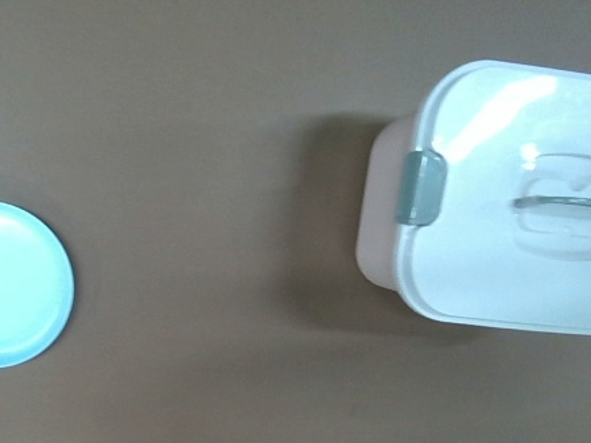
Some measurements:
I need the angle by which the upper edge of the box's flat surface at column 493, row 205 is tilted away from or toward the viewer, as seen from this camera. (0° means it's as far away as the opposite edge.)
away from the viewer by 1°
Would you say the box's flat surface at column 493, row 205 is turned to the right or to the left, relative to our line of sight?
to the right
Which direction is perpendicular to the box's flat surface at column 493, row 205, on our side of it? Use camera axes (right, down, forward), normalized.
(0.37, -0.01, -0.93)
